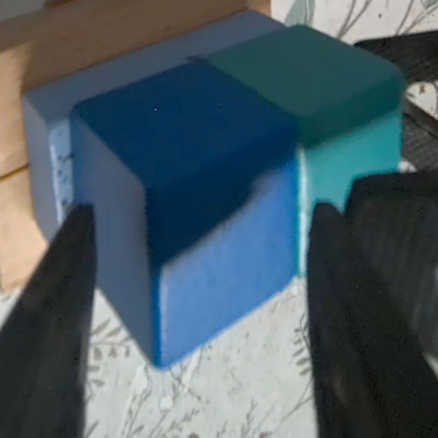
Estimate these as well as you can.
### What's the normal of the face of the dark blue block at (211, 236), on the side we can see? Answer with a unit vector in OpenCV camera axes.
[0.60, 0.44, -0.67]

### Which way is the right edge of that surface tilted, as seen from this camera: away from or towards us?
Away.

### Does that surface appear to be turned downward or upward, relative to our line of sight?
Down.

